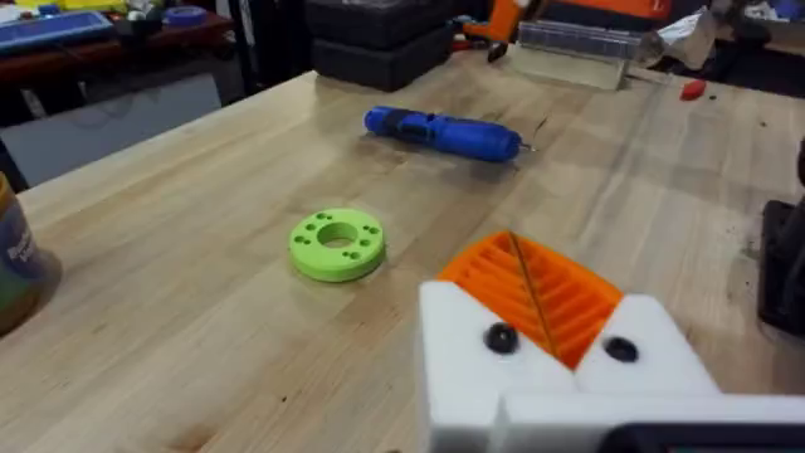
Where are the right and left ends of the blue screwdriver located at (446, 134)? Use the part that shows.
(529, 151) and (365, 117)
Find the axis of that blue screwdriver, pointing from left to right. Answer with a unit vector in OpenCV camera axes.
x=0.89, y=0.27, z=-0.37
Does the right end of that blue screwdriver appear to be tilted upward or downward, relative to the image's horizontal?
Downward.
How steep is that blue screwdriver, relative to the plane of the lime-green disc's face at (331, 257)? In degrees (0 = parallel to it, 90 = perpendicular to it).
1°.
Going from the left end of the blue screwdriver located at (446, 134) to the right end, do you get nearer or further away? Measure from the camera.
Nearer.
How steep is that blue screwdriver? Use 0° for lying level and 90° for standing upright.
2°.
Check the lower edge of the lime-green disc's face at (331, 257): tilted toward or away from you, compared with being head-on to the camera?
Toward me.
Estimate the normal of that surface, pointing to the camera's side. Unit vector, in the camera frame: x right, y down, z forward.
x=0.00, y=-0.78, z=-0.62
